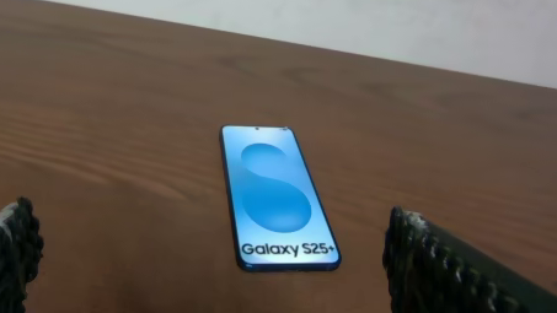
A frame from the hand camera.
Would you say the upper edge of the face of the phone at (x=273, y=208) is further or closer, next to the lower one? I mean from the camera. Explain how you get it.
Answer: Normal (right, down, forward): (0.21, -0.75, -0.63)
Result: further
